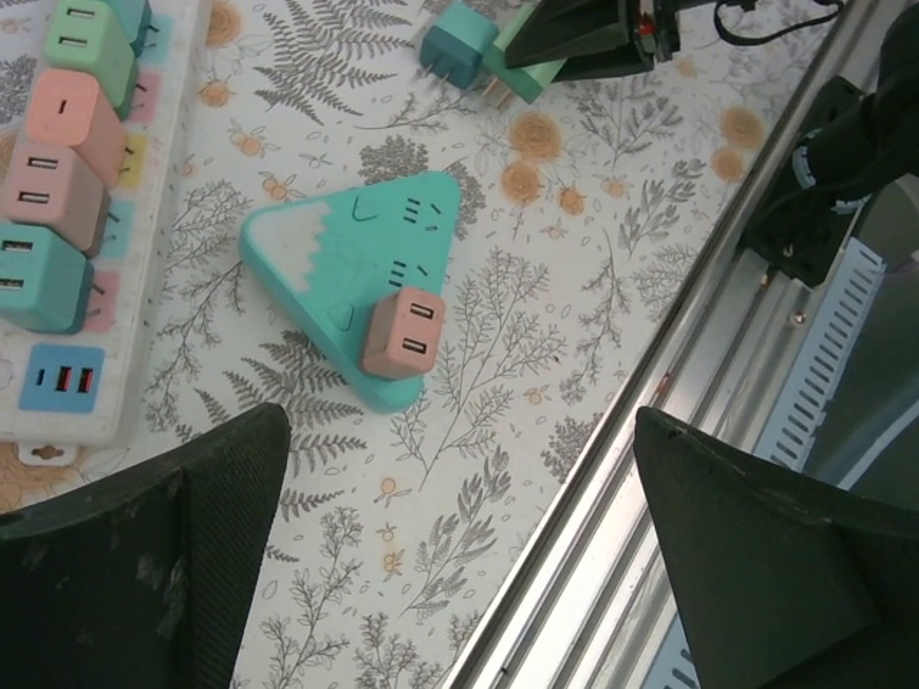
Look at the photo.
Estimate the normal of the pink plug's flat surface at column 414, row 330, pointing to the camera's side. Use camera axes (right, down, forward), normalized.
(0.47, -0.16, -0.87)

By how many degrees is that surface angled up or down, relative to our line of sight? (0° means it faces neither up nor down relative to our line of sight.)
11 degrees up

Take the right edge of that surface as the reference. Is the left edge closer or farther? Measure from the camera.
closer

